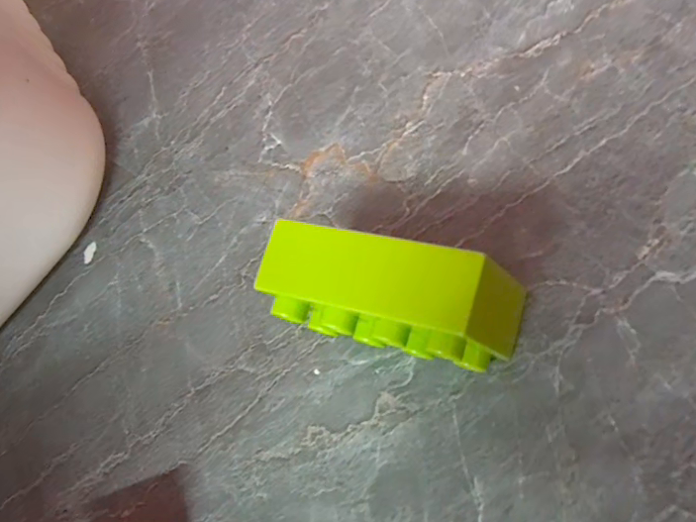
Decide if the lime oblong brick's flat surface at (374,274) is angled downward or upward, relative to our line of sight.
up
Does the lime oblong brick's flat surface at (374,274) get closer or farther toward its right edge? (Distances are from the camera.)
closer
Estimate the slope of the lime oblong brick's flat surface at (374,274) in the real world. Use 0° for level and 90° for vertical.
1 degree
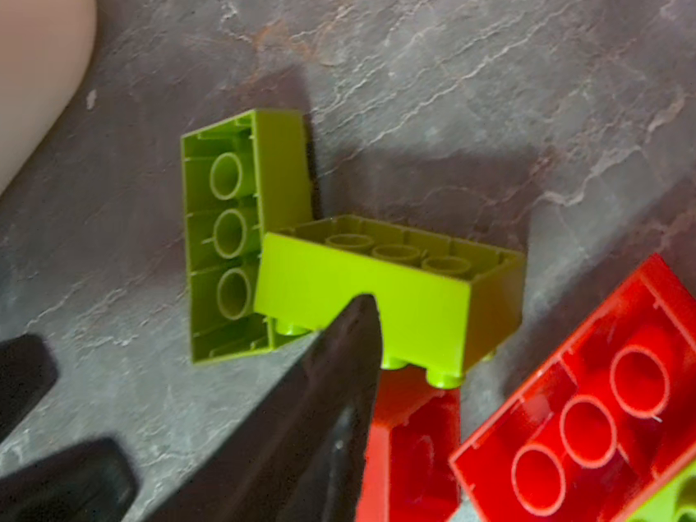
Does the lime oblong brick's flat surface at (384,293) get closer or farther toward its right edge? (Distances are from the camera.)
closer
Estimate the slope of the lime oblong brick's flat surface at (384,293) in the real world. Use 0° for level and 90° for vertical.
1 degree
